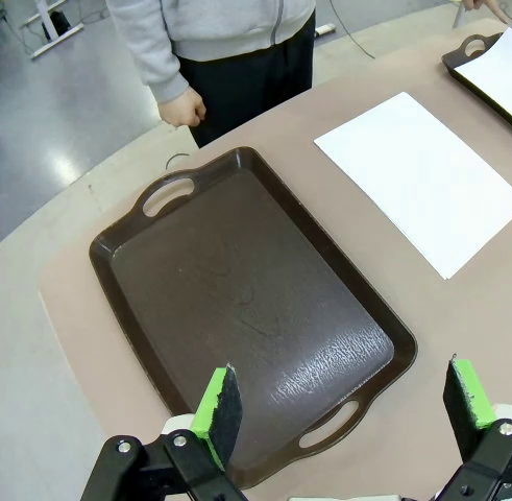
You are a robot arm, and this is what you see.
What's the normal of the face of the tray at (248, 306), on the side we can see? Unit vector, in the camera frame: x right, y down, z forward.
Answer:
[-0.12, -0.40, -0.91]
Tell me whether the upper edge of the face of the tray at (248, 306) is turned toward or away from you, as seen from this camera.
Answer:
away
